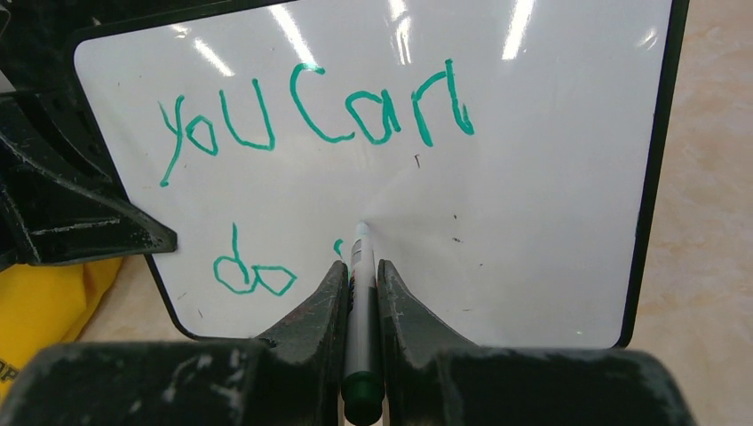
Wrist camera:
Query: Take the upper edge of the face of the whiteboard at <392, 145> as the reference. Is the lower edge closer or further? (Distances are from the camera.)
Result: Further
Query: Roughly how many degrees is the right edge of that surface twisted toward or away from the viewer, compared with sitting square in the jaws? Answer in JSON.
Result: {"direction": "toward", "degrees": 12}
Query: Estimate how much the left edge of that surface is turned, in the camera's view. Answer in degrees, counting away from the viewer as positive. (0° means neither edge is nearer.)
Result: 9
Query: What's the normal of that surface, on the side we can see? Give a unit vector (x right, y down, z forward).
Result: (-0.19, 0.40, -0.89)
